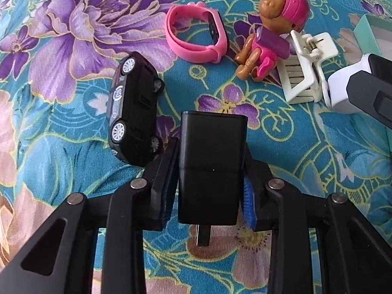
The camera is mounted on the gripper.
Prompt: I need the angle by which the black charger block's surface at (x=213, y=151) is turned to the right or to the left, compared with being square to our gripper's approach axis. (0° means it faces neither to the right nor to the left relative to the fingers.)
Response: 4 degrees to the right

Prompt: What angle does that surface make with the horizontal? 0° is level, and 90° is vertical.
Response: 17 degrees

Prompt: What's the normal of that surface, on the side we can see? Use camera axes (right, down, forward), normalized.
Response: [0.04, 0.07, -1.00]

